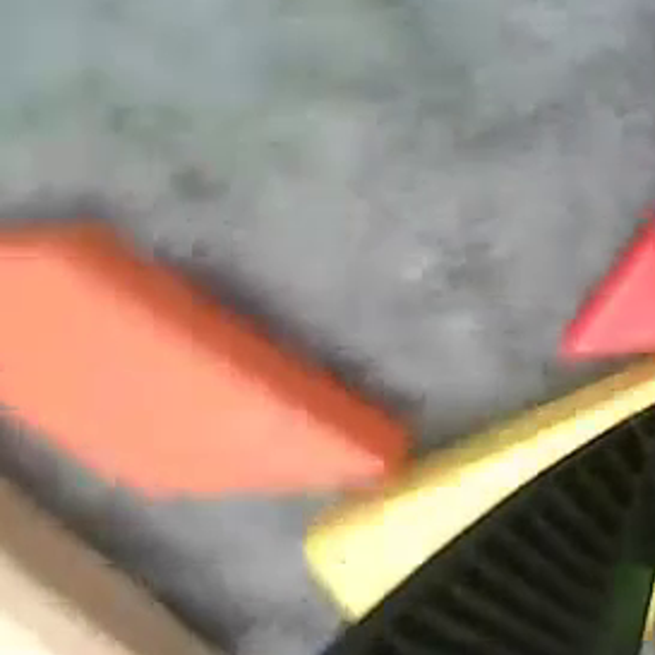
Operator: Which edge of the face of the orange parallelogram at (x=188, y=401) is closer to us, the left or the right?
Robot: Right.
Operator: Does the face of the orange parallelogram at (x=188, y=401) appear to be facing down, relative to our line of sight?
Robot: Yes.
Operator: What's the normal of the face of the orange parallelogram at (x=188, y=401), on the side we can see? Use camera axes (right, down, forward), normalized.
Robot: (-0.40, 0.57, -0.72)
